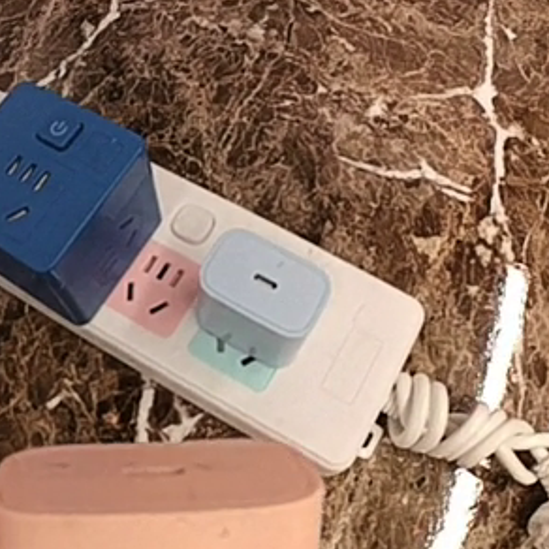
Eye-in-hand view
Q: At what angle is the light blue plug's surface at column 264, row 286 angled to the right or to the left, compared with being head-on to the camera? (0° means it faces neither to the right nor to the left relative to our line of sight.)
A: 6° to the right
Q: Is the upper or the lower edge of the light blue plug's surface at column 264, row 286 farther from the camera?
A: the upper edge
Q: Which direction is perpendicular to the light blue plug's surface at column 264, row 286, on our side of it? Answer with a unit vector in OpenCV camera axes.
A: x=0.11, y=-0.37, z=-0.92
